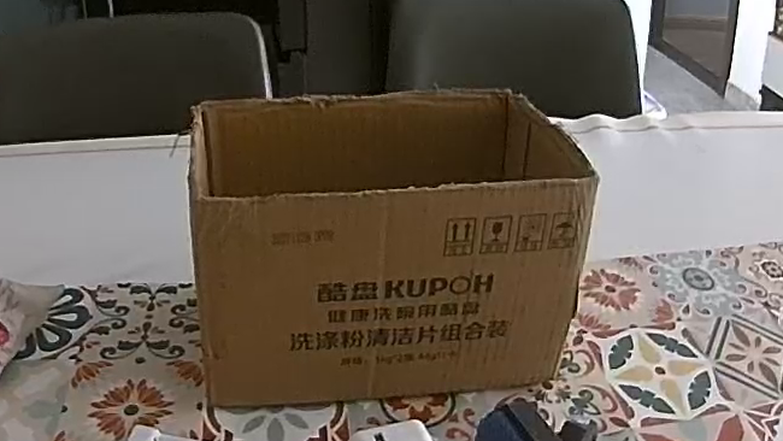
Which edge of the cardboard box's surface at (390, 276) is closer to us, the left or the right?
Left.
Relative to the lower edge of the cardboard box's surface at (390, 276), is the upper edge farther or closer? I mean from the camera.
Closer.
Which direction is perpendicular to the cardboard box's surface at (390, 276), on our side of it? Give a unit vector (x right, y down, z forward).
x=0.15, y=0.52, z=-0.84
